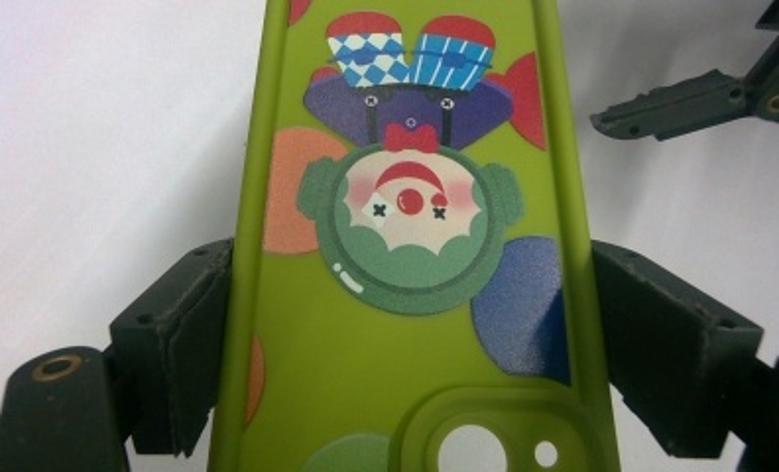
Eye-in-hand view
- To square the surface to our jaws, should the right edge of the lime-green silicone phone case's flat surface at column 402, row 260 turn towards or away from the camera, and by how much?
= Turn it 2° towards the camera
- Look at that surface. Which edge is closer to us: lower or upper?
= Lower
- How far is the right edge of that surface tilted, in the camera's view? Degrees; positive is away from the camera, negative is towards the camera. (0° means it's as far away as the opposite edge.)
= 6
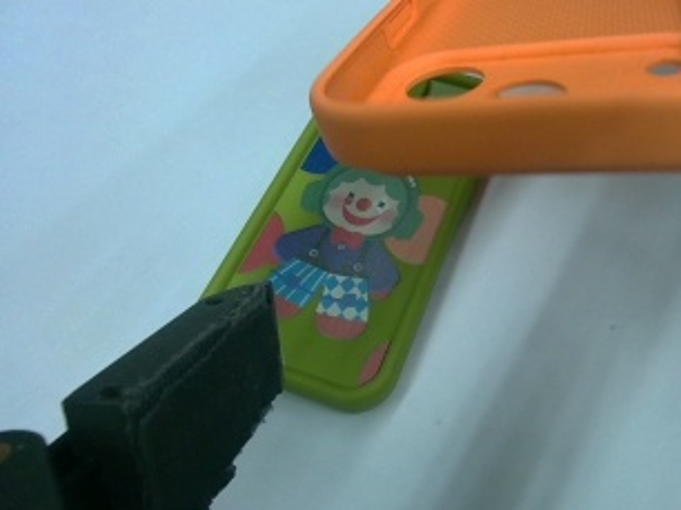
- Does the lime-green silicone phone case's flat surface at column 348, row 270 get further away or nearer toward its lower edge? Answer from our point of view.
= Nearer
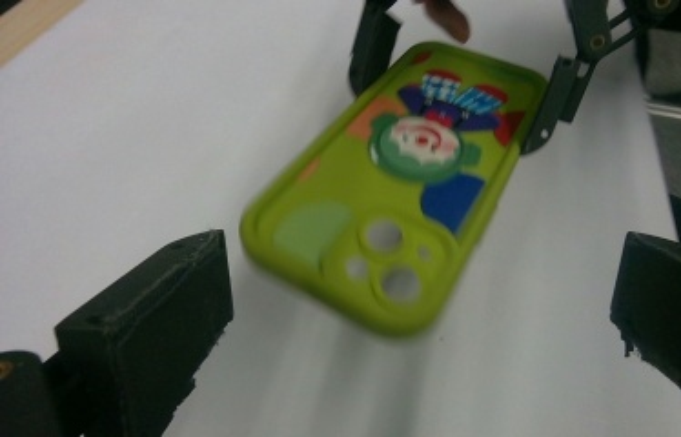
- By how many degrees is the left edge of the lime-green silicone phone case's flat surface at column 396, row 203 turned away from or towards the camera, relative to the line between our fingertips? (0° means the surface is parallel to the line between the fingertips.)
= 1° towards
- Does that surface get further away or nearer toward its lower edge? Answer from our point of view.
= Nearer
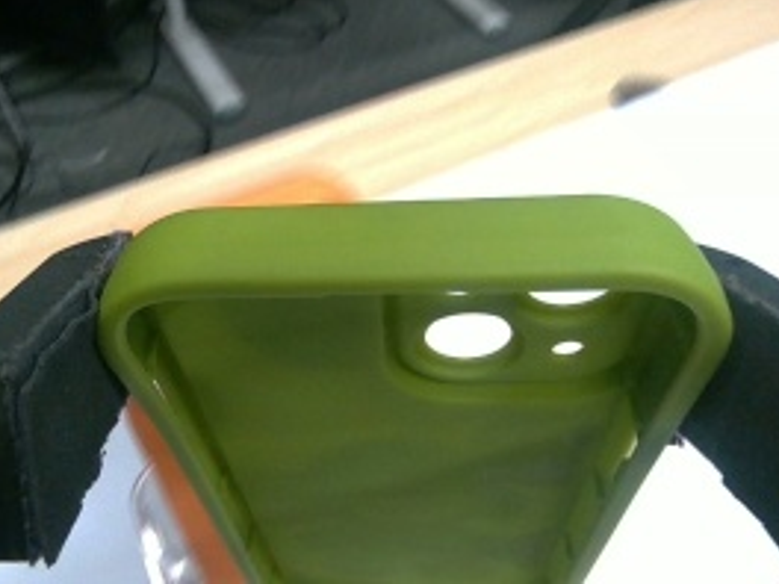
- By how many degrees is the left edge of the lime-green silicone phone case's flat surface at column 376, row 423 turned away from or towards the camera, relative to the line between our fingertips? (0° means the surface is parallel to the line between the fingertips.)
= 3° away
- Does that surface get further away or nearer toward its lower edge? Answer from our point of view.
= Further away
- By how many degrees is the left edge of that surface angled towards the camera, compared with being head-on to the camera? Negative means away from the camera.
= 0
